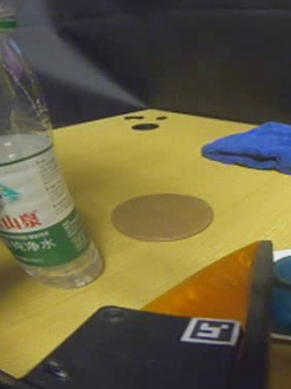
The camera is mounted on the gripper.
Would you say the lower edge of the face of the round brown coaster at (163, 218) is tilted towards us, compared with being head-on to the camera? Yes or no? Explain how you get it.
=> Normal (right, down, forward): (-0.15, -0.87, -0.47)
Result: yes
